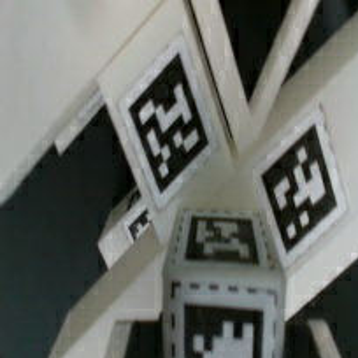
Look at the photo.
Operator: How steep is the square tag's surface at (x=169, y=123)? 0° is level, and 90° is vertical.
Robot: 2 degrees
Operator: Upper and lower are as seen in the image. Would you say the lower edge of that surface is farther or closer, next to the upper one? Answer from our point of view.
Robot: Farther
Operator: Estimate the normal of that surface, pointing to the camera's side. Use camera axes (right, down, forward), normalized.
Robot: x=-0.05, y=0.29, z=-0.96
